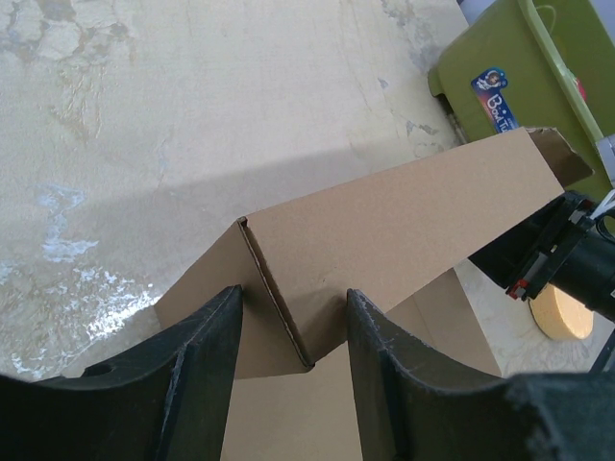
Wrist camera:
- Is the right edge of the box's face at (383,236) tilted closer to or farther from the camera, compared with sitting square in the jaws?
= farther
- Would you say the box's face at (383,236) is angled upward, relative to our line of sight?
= yes
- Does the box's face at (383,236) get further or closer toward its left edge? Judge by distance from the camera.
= closer
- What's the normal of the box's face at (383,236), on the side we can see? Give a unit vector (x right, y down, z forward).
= (0.46, -0.37, -0.81)
